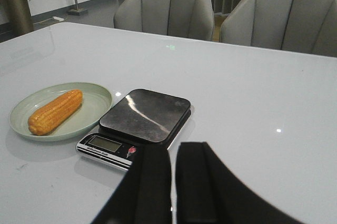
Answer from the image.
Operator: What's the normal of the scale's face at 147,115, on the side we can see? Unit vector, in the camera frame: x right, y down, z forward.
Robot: (-0.01, -0.81, -0.59)
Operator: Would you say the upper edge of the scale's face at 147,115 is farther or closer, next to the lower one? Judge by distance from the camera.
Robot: Farther.
